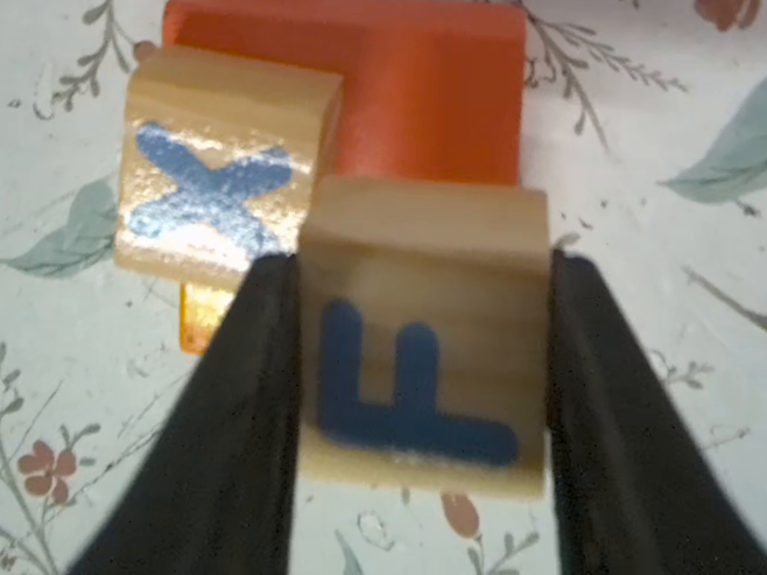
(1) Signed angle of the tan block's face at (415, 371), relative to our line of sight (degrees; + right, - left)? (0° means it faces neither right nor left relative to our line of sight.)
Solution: -5
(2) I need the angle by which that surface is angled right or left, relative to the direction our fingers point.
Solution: left by 4 degrees
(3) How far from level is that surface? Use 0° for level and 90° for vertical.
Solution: 4 degrees
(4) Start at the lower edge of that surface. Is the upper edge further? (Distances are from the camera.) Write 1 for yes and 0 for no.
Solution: 0
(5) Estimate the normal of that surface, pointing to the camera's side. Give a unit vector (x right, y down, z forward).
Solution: [-0.10, 0.55, -0.83]
